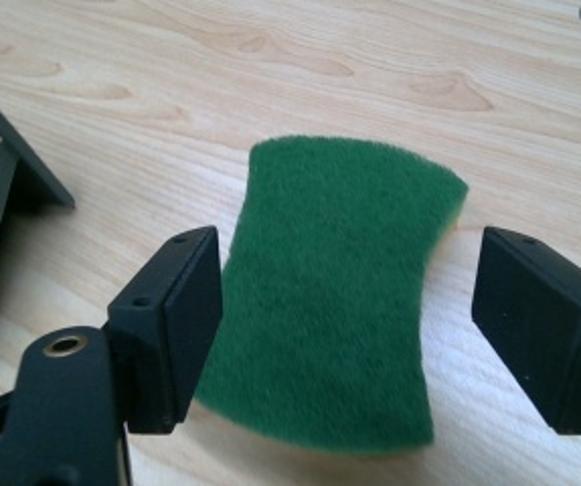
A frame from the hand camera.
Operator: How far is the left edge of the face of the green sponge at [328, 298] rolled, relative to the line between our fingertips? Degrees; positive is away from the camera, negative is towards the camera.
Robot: 3
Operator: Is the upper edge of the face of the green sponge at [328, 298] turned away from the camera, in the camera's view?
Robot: yes
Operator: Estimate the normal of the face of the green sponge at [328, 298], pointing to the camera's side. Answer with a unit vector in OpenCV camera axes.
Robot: x=-0.09, y=-0.48, z=-0.87
